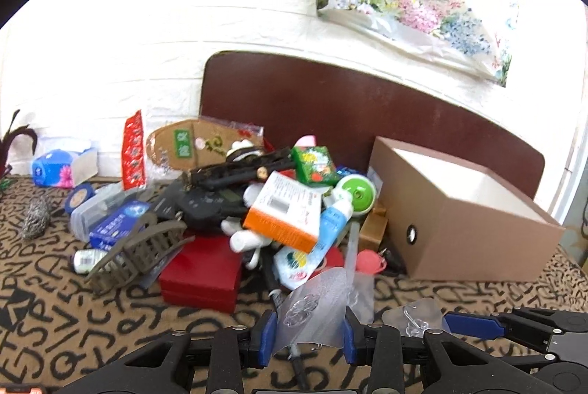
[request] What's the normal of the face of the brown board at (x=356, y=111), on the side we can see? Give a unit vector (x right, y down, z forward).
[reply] (0.04, 0.35, -0.93)
